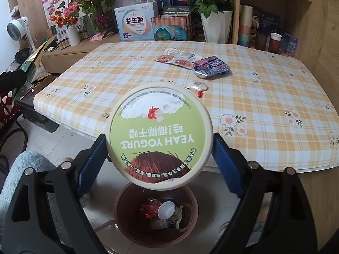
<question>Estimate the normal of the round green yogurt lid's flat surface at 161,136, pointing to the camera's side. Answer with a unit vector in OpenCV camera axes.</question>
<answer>(-0.12, -0.13, -0.98)</answer>
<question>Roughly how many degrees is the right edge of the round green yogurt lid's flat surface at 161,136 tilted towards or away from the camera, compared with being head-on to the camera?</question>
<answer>Towards by 10°</answer>
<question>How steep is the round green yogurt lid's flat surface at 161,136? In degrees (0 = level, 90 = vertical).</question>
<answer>30°</answer>
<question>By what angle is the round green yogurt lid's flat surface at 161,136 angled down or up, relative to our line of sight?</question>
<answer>Up by 4°</answer>
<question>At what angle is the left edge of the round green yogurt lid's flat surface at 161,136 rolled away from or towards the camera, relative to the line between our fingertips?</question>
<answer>Away by 11°</answer>
